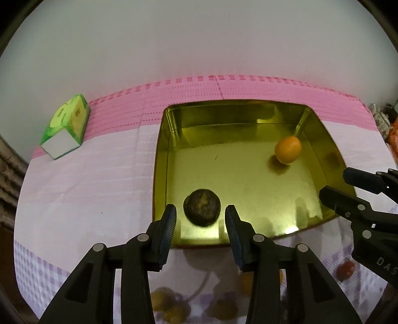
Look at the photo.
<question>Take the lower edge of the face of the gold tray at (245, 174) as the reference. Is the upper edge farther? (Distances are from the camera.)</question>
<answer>Yes.</answer>
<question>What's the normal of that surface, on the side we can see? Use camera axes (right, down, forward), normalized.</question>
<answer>[-0.06, -0.53, -0.85]</answer>
